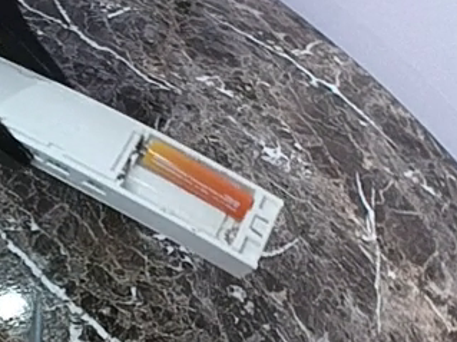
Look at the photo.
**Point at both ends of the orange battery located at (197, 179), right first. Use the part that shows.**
(249, 210) and (145, 149)

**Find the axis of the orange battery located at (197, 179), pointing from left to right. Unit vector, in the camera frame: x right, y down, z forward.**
(0.86, 0.50, 0.07)

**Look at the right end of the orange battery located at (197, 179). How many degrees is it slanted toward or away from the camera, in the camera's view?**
Away by 1°

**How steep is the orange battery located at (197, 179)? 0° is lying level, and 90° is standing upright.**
7°

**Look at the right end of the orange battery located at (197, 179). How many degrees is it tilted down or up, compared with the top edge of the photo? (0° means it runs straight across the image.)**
Down by 30°

